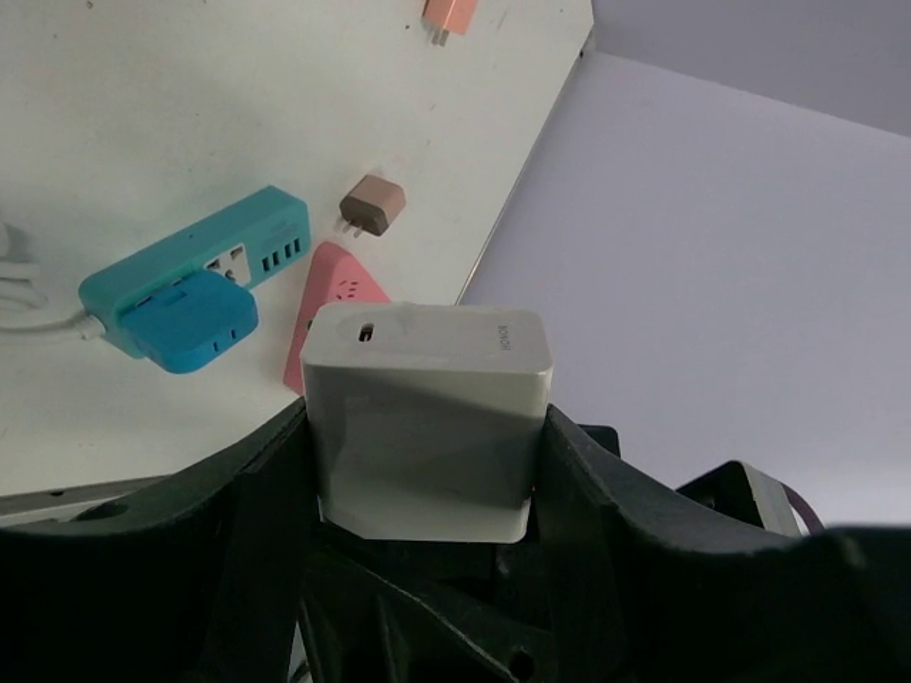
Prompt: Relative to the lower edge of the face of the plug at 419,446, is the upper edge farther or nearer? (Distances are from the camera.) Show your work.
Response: Normal (right, down, forward): [0.01, 0.54, -0.84]
Result: Nearer.

